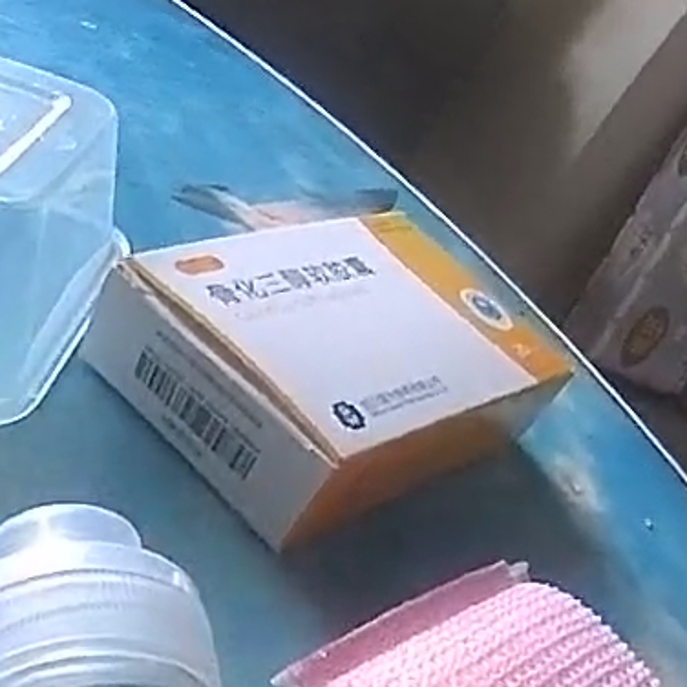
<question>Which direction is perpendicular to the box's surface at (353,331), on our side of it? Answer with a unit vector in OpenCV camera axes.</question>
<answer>[0.47, -0.72, -0.50]</answer>
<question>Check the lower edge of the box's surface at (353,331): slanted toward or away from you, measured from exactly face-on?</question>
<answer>toward</answer>
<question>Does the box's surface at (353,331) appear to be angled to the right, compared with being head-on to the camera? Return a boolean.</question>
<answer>true</answer>
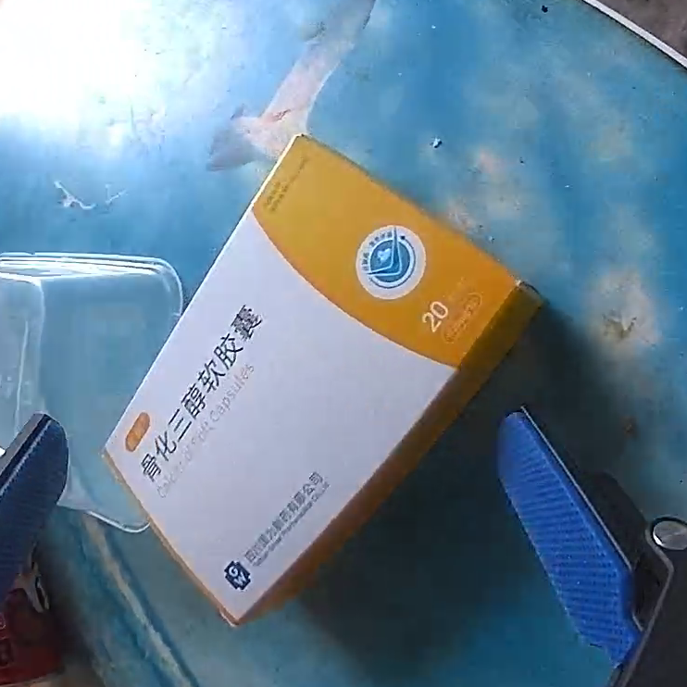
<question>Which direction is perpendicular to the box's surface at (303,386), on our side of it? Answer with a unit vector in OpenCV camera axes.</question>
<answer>[-0.44, -0.04, -0.90]</answer>
